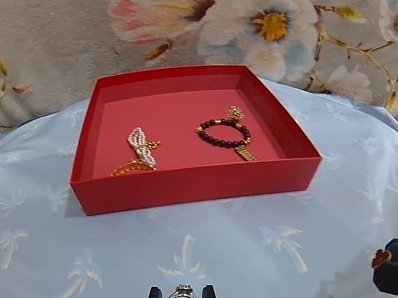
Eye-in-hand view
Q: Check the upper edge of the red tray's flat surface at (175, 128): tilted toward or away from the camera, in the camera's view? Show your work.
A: Normal (right, down, forward): x=0.03, y=-0.77, z=-0.64
Result: away from the camera
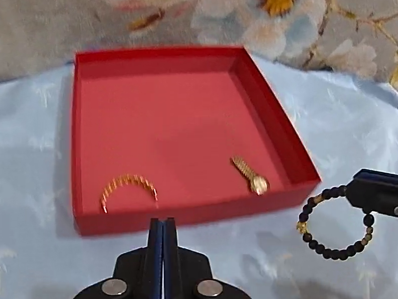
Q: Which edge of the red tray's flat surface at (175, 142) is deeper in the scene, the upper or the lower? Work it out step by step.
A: Normal (right, down, forward): x=0.17, y=-0.63, z=-0.76
Result: the upper edge
